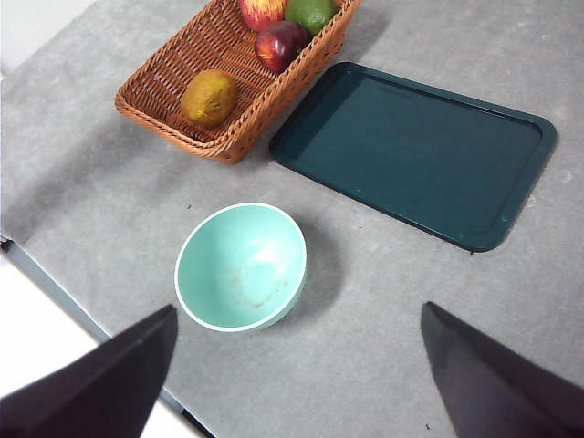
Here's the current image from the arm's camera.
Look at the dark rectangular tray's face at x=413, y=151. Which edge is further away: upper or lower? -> upper
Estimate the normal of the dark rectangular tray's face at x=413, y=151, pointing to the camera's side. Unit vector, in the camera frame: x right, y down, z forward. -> [-0.25, -0.48, -0.84]
